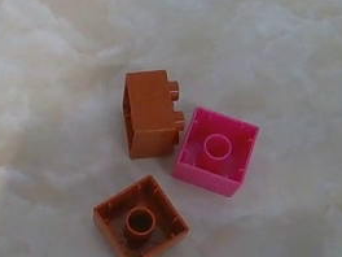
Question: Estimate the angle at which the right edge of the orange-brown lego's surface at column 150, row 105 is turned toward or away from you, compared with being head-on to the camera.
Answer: 6° away

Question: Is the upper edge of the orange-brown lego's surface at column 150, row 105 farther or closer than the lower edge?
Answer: farther

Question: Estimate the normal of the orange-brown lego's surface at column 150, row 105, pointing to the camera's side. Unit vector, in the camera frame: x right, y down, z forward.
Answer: [0.12, -0.42, -0.90]

